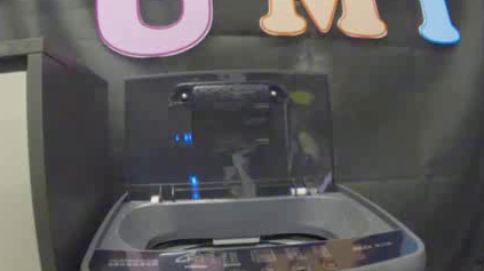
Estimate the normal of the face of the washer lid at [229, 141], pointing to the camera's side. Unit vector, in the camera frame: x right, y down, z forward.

x=0.12, y=0.00, z=-0.99

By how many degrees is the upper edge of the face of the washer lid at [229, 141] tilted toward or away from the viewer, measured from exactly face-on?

toward by 1°

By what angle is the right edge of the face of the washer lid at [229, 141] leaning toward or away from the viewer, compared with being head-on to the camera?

away by 5°

